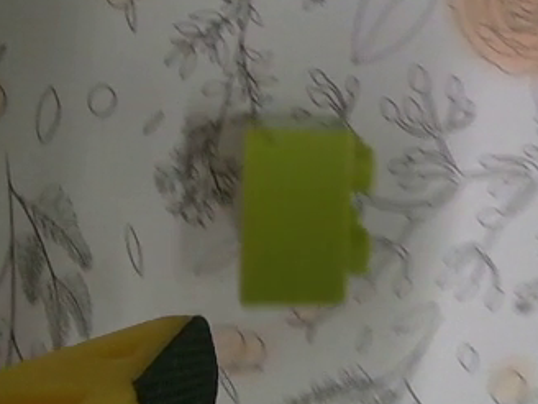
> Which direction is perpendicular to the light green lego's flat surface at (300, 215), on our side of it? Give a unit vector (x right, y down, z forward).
(-0.01, 0.21, -0.98)
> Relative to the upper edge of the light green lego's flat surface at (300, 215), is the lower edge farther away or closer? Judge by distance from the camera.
farther away
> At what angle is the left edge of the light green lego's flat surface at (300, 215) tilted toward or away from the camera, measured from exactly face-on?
2 degrees toward
